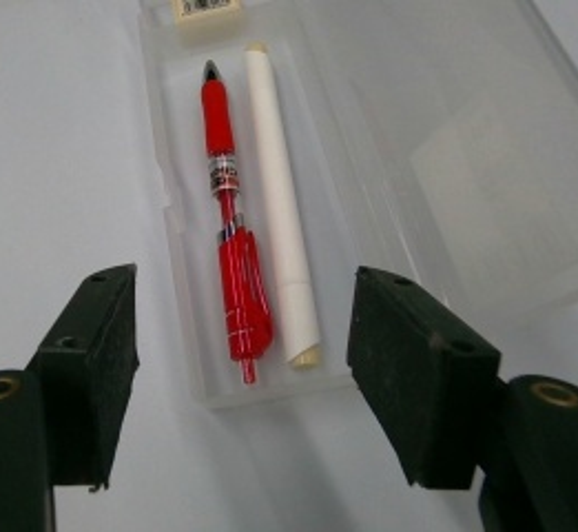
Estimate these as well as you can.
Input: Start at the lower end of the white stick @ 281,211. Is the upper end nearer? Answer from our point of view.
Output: No
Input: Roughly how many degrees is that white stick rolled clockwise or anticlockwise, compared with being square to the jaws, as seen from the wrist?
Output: 5 degrees anticlockwise
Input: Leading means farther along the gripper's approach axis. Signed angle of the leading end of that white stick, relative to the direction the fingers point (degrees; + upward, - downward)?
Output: 49
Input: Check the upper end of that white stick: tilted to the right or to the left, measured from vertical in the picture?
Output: To the left
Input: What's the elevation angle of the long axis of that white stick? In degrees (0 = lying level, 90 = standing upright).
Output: 1 degree
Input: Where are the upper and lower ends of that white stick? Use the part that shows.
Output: 255,45 and 305,368
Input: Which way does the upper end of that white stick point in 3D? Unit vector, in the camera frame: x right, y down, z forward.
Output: x=-0.14, y=-0.92, z=0.37
